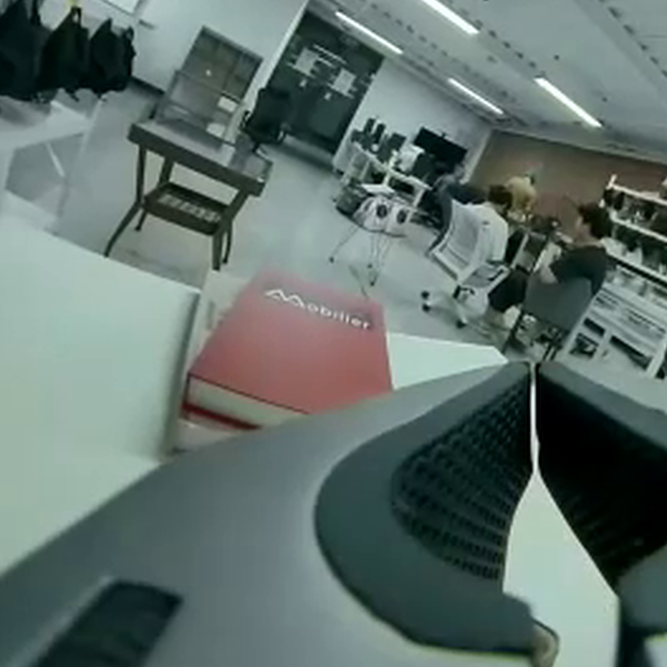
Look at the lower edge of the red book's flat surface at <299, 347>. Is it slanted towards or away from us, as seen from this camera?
towards us
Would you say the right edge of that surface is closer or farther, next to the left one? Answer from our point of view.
farther
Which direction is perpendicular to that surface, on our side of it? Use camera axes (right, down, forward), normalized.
(0.32, -0.81, -0.49)
